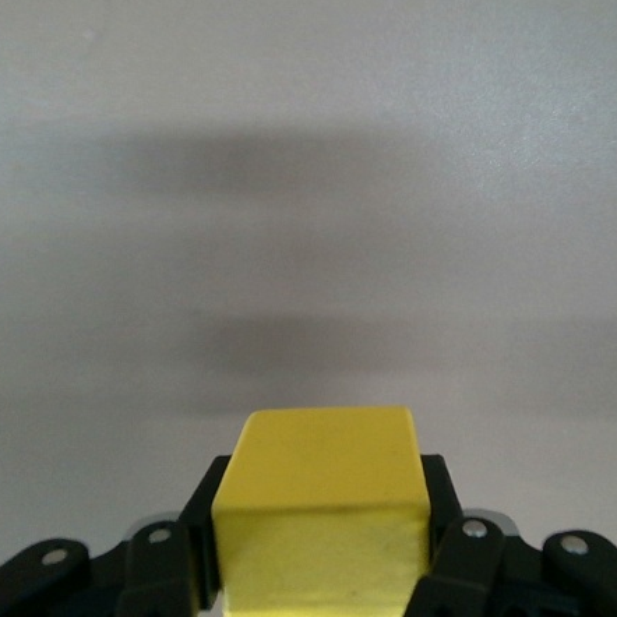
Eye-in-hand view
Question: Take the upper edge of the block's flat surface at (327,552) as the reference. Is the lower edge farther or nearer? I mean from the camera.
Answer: farther

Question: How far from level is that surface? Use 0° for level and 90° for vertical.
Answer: 3 degrees

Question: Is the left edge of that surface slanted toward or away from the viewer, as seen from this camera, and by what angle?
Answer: 5 degrees away

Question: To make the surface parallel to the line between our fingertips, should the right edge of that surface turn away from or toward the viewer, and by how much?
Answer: turn it 1 degree away from the viewer

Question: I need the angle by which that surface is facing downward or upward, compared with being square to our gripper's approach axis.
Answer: 4 degrees down

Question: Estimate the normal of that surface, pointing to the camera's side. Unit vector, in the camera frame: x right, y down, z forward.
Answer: (-0.11, 0.24, -0.97)

